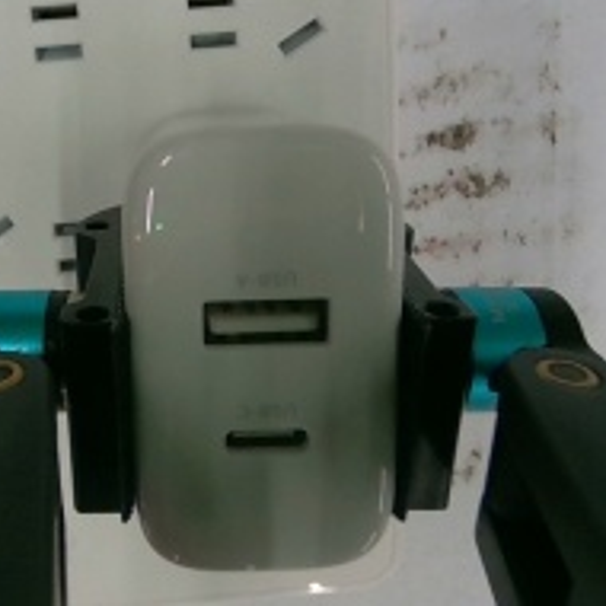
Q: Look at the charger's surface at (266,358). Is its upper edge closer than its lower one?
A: Yes
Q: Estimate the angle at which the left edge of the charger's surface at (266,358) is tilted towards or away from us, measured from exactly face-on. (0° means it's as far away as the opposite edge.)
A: Towards us by 8°
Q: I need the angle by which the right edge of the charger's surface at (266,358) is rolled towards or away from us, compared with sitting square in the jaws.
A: Towards us by 1°
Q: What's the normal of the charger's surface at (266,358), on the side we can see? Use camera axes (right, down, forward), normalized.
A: x=0.19, y=0.27, z=-0.95
